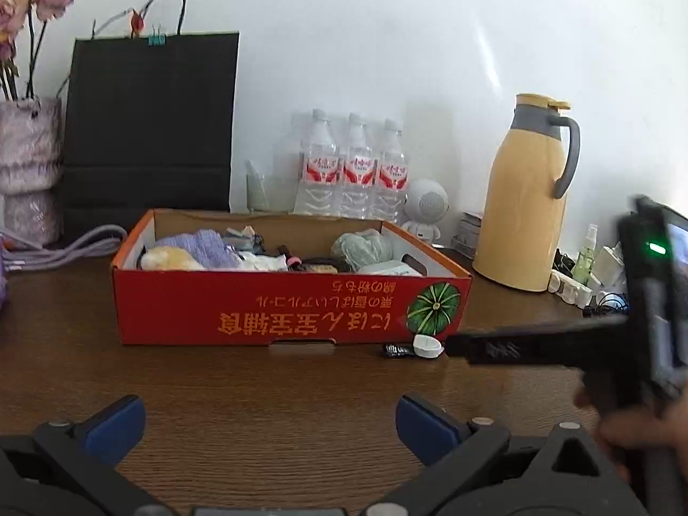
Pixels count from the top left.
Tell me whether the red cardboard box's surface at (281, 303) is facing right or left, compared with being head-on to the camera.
right
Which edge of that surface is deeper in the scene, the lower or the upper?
lower
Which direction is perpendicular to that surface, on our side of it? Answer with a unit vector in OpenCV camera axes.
(0.31, 0.36, -0.88)
